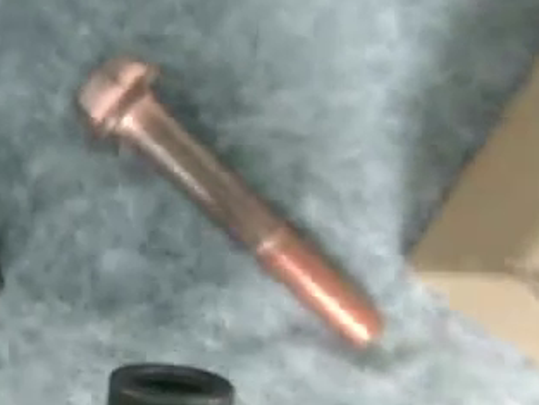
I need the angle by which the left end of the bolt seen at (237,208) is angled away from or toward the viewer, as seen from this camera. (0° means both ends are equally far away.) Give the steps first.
Ends: left (88,76); right (380,336)
Axis, right to left (right, down, forward): [-0.74, -0.66, -0.15]
Result: 8° toward.

